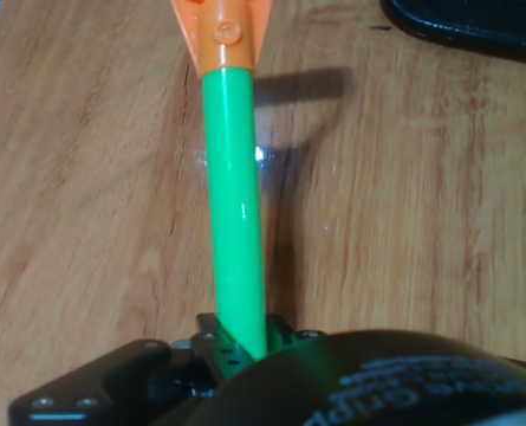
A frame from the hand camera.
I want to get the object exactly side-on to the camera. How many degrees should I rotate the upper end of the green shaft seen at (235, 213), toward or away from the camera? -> Turn it toward the camera by 2 deg.
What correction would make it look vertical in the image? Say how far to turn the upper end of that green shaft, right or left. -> Turn it right by 5 deg.
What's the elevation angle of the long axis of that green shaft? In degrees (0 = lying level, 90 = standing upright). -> 25 deg.
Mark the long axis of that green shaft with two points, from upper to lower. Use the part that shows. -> (224, 68) and (247, 359)
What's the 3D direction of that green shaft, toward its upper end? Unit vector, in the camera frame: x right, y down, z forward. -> (-0.08, -1.00, 0.03)
